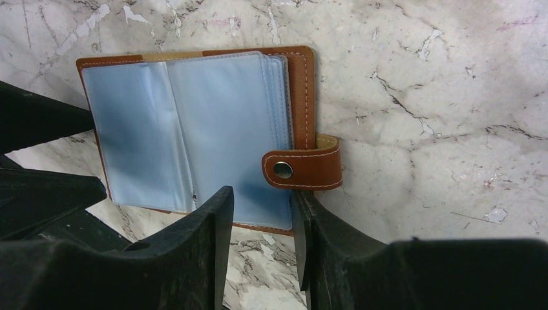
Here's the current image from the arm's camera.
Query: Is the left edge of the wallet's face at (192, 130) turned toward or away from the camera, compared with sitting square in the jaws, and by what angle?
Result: 22° away.
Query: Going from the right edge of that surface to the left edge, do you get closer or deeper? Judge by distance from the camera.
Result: Deeper.
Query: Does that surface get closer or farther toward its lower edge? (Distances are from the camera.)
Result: Farther.
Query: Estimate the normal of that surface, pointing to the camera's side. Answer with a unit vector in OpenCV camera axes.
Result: (-0.37, 0.33, -0.87)
